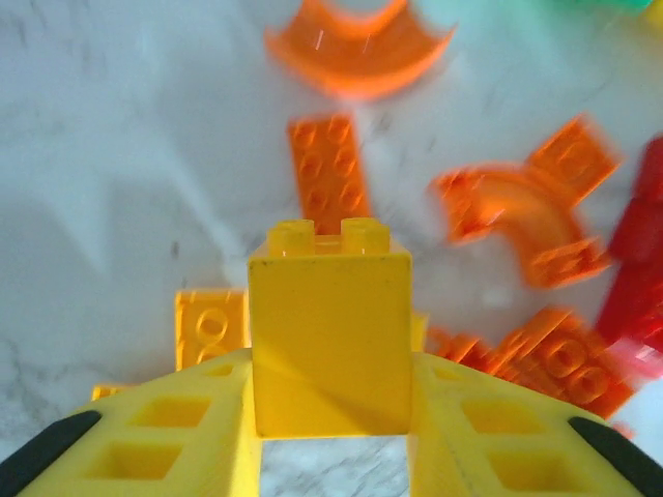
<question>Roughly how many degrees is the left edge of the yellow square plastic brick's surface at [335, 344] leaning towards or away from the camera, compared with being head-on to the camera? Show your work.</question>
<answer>Normal (right, down, forward): (0.00, 0.08, -1.00)
Result: Towards the camera by 1 degree.</answer>
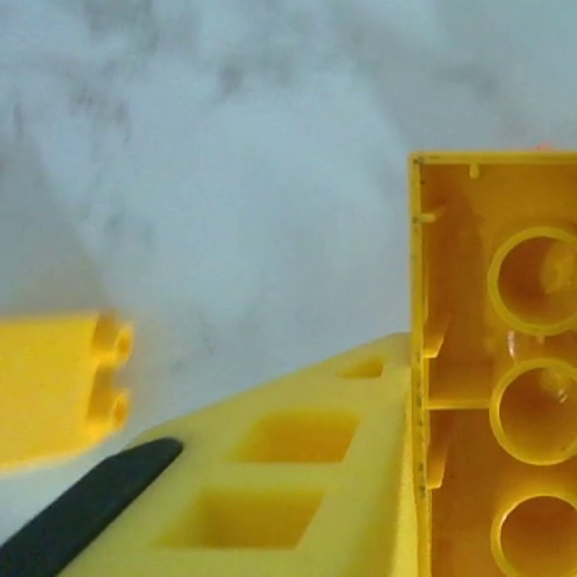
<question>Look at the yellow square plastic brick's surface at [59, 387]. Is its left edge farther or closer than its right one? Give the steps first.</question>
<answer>Normal (right, down, forward): (0.61, 0.10, -0.79)
Result: Closer.</answer>
